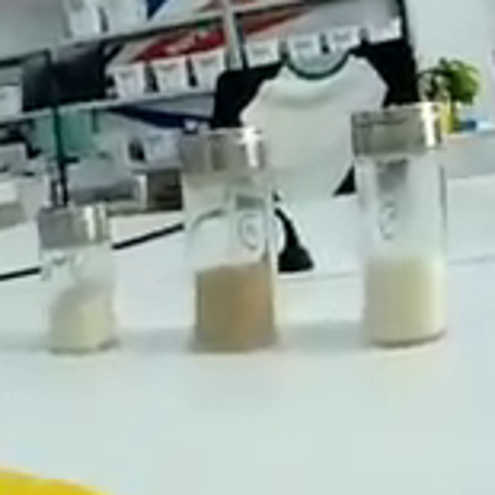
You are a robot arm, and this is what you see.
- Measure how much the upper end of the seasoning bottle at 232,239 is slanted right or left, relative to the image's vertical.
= 4° left
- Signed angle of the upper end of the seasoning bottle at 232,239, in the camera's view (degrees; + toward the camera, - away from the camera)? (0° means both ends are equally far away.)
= 7
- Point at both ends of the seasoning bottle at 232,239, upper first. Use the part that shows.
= 221,130 and 236,348
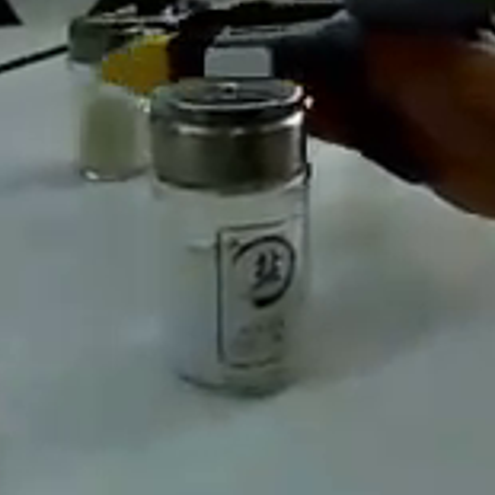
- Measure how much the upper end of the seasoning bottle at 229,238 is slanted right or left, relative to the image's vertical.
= 1° left
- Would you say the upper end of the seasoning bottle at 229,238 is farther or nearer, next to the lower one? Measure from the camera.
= nearer
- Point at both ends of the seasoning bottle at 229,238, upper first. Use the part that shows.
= 229,81 and 234,394
